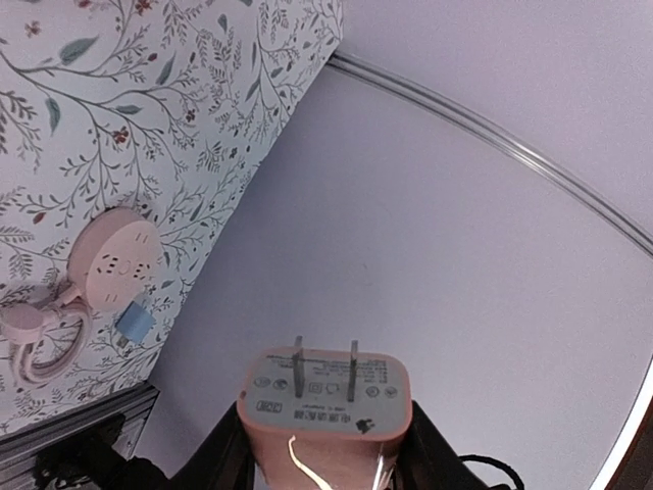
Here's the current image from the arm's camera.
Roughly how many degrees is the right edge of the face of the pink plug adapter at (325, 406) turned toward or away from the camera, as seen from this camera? away from the camera by 4 degrees
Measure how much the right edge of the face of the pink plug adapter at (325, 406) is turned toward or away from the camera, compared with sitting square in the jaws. away from the camera by 4 degrees
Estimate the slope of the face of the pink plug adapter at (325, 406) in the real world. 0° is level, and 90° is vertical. 78 degrees
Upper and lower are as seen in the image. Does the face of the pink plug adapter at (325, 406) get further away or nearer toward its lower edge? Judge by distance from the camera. nearer
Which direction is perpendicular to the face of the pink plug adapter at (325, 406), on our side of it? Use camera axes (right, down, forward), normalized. [0.07, -0.74, -0.66]
